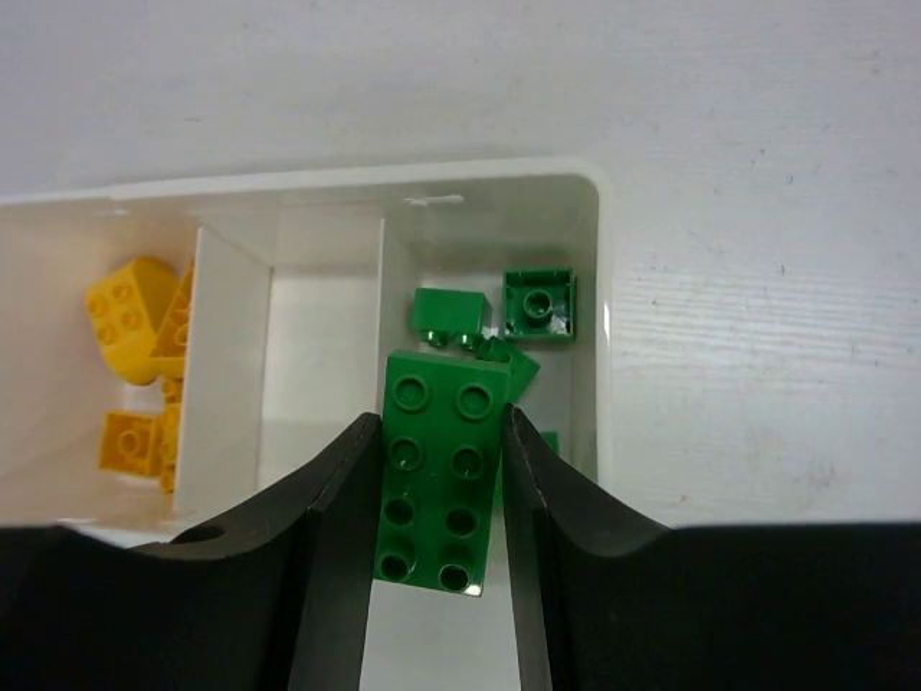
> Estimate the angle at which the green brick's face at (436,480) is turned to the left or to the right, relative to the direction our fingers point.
2° to the left.
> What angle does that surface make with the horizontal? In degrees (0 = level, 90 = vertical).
16°.
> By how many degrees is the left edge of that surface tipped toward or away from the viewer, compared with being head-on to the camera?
5° away from the viewer.
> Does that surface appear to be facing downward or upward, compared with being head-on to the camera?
Downward.
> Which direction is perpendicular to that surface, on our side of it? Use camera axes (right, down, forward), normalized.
[-0.04, 0.10, -0.99]
